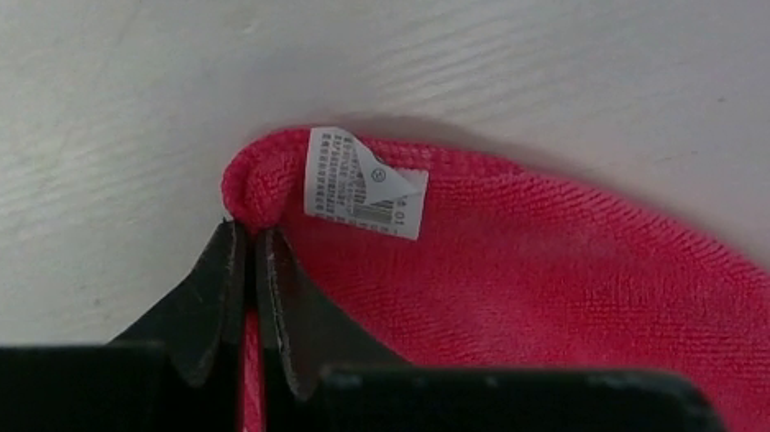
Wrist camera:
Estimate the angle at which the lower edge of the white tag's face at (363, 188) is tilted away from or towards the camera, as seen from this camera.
24 deg away from the camera

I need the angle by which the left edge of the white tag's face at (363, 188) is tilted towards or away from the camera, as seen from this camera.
4 deg towards the camera

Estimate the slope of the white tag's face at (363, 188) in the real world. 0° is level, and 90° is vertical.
2 deg

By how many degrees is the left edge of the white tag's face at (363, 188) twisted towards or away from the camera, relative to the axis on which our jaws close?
5 deg away from the camera

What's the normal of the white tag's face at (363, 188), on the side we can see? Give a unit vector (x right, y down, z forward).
x=0.08, y=0.45, z=-0.89

